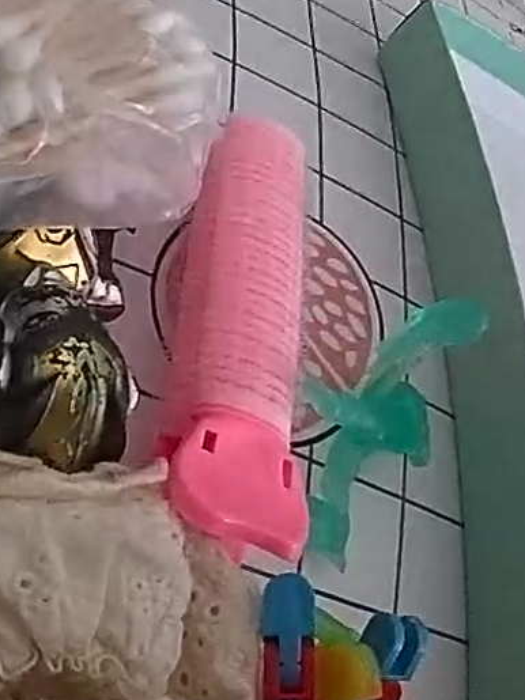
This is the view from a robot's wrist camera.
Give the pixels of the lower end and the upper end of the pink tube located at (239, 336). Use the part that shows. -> (213, 556) and (251, 117)
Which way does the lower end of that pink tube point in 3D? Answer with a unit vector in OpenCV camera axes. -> x=-0.08, y=0.82, z=-0.57
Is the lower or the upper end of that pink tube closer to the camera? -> Lower
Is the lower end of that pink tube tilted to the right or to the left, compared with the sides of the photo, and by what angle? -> 5° left
